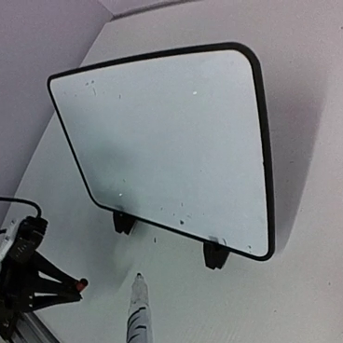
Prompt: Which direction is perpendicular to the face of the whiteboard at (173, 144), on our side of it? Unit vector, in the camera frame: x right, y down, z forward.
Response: x=-0.61, y=0.47, z=-0.63

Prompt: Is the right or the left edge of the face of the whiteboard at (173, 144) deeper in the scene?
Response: left

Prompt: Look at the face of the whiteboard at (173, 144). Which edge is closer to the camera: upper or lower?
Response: upper

